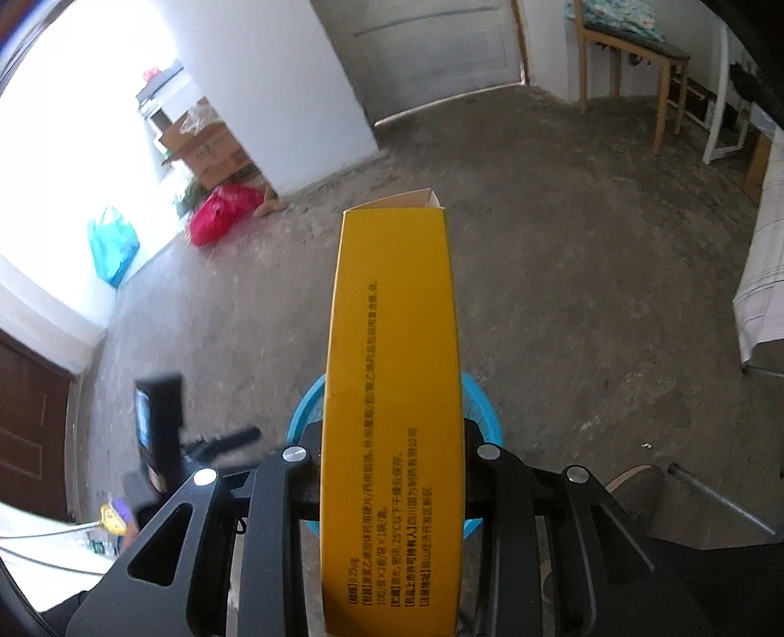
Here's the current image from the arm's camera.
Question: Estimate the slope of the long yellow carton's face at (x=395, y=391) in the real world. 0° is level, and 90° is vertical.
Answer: 15°

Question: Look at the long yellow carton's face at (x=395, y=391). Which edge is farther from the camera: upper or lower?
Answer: Upper

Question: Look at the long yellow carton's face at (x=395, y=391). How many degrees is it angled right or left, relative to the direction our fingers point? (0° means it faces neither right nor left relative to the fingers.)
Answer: Left by 3°

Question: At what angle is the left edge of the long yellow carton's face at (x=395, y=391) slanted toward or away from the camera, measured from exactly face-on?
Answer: Away by 1°

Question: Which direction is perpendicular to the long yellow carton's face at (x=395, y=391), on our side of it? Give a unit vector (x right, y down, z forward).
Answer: (-0.03, -0.42, -0.91)

